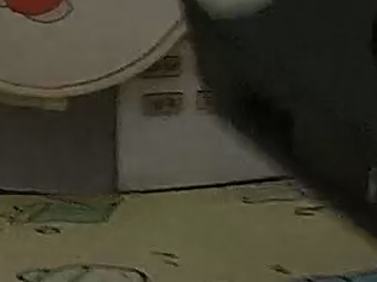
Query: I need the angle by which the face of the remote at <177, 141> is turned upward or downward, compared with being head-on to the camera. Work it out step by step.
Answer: Normal (right, down, forward): [0.18, 0.11, -0.98]
Result: down by 7 degrees
